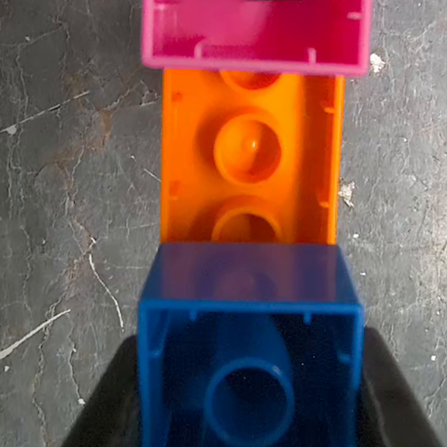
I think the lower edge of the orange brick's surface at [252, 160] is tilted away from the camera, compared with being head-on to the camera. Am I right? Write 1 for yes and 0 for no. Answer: 1
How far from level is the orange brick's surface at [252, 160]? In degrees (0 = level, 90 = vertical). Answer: 3 deg
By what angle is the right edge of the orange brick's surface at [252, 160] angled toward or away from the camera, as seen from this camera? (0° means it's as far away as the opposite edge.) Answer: 2 deg toward
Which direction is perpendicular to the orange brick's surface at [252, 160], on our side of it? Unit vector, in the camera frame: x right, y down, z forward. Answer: (-0.09, 0.39, -0.92)
